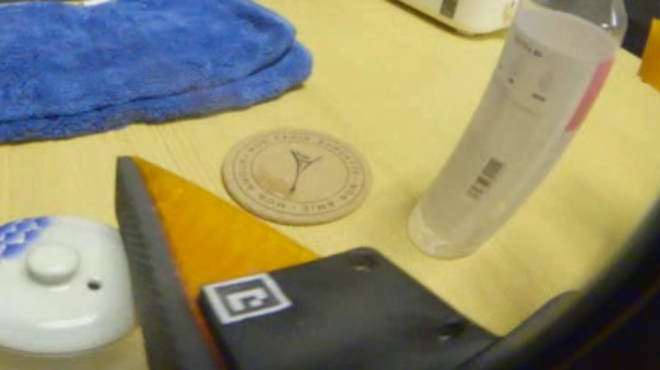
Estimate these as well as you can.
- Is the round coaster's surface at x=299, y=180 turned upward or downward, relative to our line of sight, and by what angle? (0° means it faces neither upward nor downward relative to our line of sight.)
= Up by 43°.
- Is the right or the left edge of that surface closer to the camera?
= Left.
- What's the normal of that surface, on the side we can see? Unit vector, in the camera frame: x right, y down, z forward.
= [0.29, -0.66, -0.70]
